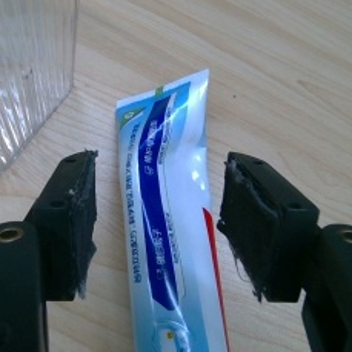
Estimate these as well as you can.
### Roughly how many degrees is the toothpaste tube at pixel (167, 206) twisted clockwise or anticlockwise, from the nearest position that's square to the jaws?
Anticlockwise by 1°.

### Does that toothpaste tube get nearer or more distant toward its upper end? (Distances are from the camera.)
More distant.

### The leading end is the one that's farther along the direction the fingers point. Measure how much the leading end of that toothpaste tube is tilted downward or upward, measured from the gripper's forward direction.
Up by 46°.

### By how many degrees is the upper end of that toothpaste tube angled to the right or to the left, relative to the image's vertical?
Left by 3°.

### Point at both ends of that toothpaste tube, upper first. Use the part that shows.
(160, 73) and (174, 351)

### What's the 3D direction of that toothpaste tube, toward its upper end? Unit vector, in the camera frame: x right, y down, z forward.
x=-0.06, y=-0.91, z=0.41

